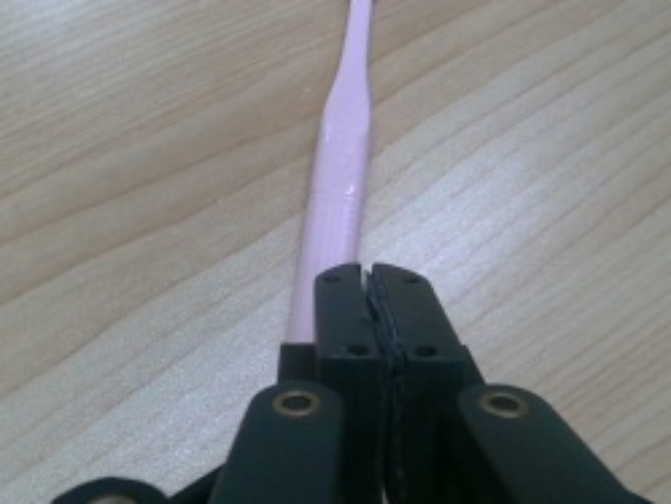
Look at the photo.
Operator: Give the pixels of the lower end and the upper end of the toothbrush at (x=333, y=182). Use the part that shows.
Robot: (x=303, y=343) and (x=367, y=0)
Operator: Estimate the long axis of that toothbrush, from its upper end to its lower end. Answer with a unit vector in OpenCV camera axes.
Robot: (-0.15, 0.85, -0.50)
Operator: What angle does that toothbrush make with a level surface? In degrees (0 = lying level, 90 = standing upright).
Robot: 1 degree
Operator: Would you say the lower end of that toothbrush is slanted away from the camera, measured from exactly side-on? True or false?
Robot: false
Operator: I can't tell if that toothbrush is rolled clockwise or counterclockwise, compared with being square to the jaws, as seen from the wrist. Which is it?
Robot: clockwise
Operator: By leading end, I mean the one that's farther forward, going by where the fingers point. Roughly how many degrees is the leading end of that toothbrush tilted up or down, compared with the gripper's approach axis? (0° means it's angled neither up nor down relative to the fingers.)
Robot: up by 49 degrees
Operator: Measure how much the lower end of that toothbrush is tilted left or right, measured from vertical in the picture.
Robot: left by 11 degrees
